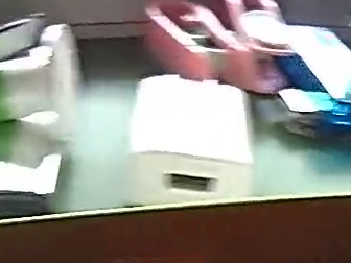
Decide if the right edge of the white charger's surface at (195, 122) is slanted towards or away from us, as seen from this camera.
Away
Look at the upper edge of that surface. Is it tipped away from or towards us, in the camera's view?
Away
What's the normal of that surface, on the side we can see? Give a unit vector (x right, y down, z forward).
[0.15, -0.80, -0.58]
